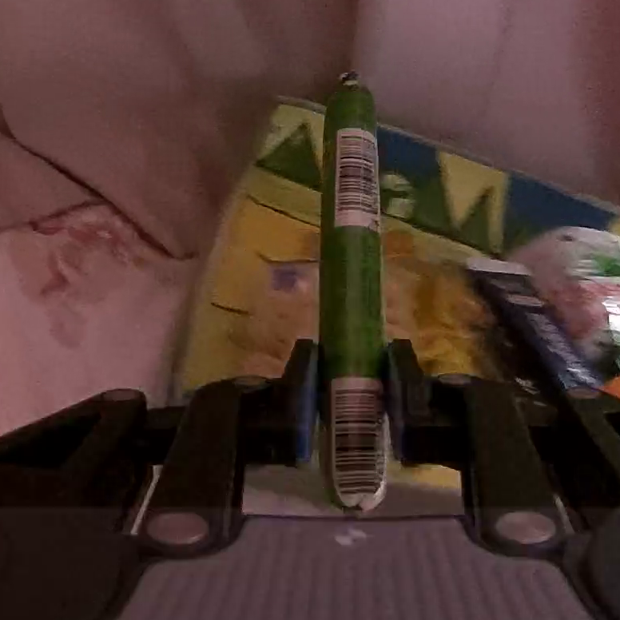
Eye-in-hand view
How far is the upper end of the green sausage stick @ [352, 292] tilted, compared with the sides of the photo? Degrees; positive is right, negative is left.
0
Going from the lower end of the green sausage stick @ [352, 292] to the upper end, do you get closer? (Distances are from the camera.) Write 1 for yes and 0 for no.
0
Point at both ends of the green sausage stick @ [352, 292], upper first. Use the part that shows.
[352, 74] and [353, 510]
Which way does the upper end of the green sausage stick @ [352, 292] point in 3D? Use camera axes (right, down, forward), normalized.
x=0.03, y=-0.89, z=0.46
